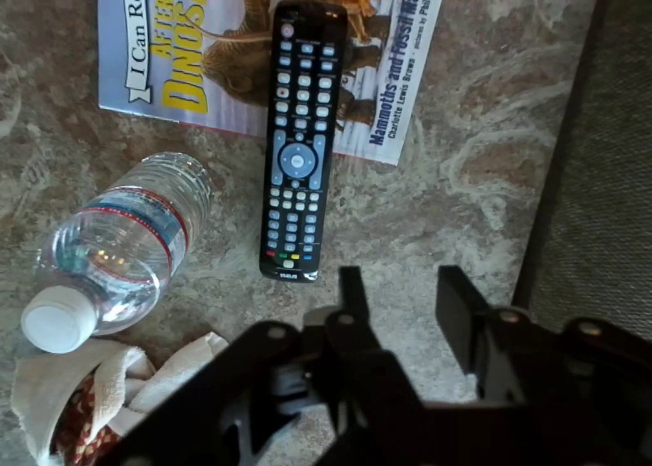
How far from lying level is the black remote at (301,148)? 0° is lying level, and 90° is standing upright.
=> 0 degrees.
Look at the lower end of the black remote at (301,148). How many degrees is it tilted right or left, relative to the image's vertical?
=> 5 degrees left.
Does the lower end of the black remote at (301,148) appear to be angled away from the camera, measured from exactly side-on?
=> Yes.
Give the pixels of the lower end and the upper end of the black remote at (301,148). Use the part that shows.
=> (289,281) and (314,1)
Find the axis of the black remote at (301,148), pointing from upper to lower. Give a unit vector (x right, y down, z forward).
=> (-0.11, 0.91, 0.41)
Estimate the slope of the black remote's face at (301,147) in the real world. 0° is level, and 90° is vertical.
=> 1 degree.
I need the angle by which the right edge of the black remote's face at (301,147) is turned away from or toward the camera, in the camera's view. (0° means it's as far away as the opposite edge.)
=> 5 degrees toward the camera.
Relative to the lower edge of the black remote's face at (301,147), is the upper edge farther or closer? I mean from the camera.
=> Closer.
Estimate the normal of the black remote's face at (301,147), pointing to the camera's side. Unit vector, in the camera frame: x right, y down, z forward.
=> (-0.03, 0.41, -0.91)
